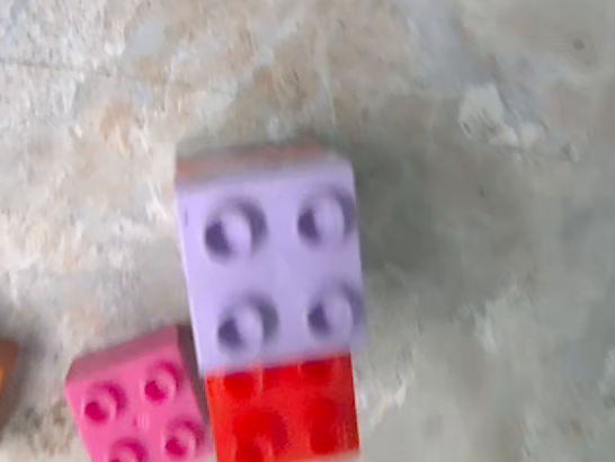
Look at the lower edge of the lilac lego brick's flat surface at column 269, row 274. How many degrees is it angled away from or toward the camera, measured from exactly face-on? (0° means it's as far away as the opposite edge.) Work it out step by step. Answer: Normal (right, down, forward): (0.14, 0.32, -0.94)
Result: Away by 21 deg
